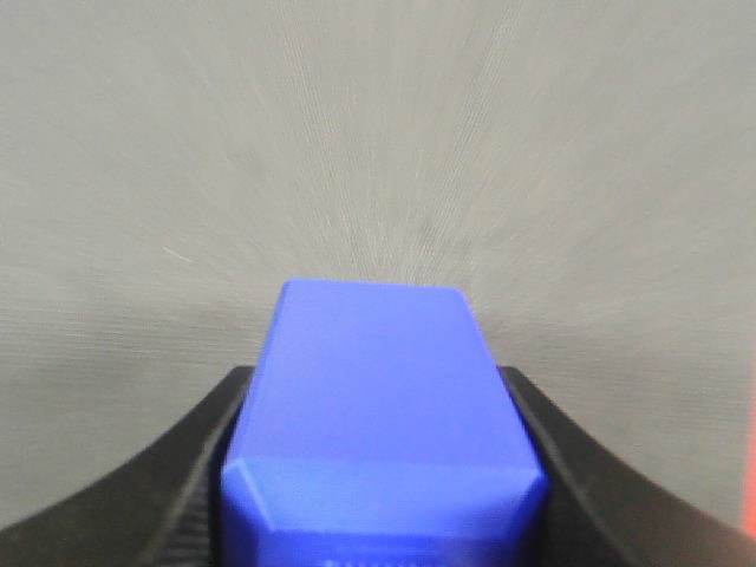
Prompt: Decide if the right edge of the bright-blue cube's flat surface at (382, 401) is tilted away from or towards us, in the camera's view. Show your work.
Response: Normal (right, down, forward): x=0.08, y=-0.93, z=-0.37
Result: away

